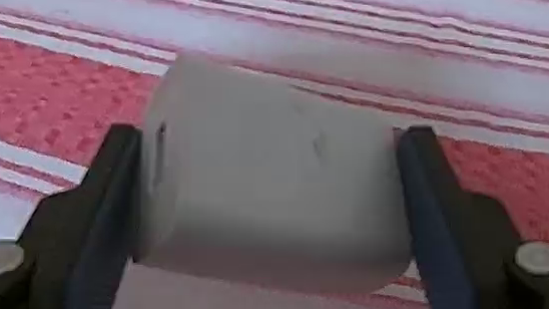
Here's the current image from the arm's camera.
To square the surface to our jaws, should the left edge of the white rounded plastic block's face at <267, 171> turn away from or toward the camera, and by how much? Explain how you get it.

Normal (right, down, forward): [0.48, -0.43, -0.77]
Line between the fingertips: [1.00, 0.00, 0.02]
Result: Turn it away from the camera by 28°

